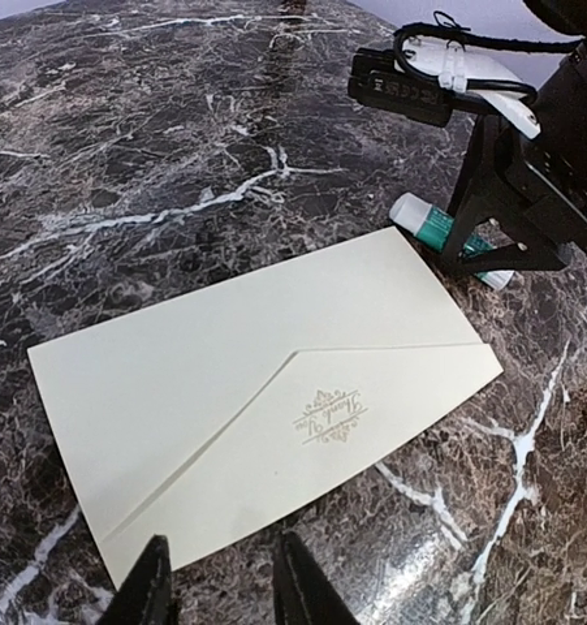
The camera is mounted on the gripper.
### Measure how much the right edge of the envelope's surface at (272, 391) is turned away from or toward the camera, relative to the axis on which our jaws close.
Away by 8°

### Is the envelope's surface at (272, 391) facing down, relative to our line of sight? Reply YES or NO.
NO

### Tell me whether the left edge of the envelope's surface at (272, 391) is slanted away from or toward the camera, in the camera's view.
Toward

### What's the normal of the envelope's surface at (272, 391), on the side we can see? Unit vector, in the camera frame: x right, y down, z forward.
x=0.27, y=-0.53, z=-0.81

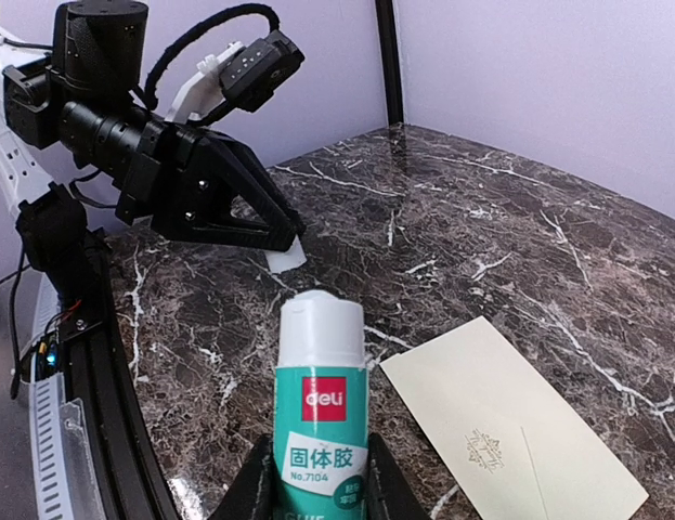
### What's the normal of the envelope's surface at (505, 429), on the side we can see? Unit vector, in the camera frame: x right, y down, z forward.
x=-0.11, y=-0.80, z=-0.59

